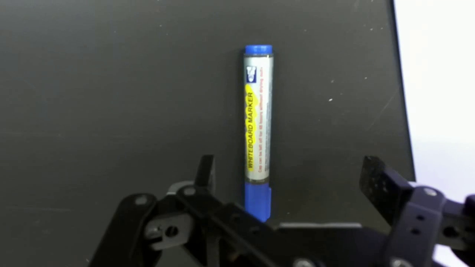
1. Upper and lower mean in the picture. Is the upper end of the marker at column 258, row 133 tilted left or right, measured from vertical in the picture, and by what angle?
Right by 1°
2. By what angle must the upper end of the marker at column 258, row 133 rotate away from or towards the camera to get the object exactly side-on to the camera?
Turn it away from the camera by 22°
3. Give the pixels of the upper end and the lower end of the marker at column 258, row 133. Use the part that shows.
column 259, row 45 and column 256, row 221
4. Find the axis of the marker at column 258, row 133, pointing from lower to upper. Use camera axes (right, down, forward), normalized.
[-0.01, -0.94, -0.33]
